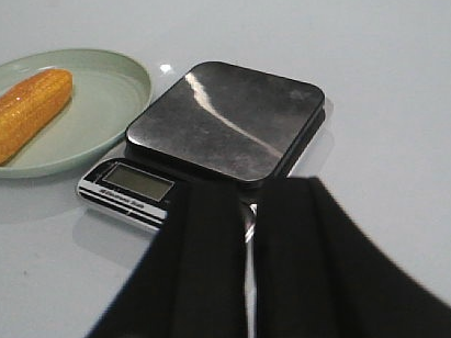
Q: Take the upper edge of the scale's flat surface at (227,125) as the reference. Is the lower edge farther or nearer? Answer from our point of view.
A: nearer
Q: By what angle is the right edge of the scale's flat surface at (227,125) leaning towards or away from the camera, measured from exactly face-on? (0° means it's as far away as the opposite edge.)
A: towards by 5 degrees
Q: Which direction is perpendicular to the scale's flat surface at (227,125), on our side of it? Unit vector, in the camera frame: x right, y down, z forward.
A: (-0.06, -0.74, -0.67)
